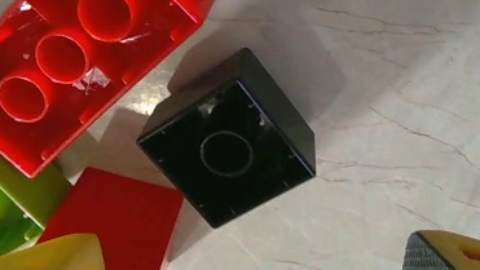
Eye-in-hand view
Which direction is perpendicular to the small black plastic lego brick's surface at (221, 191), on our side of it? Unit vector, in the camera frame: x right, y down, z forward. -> [-0.10, 0.49, -0.87]
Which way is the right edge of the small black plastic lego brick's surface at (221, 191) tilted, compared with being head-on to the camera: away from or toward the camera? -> toward the camera
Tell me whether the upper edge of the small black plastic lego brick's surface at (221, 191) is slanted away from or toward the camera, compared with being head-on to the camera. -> toward the camera
